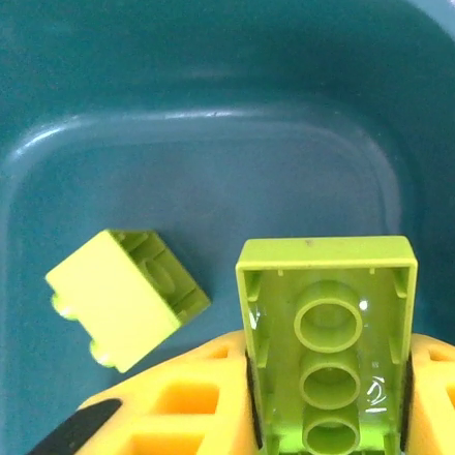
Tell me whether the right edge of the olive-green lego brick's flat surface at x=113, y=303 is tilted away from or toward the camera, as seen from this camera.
Toward.
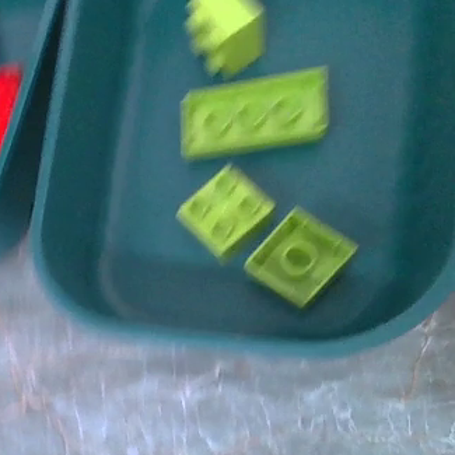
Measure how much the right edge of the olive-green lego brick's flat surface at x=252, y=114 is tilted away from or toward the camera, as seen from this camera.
Toward by 7°.
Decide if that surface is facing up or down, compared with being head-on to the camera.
Up.
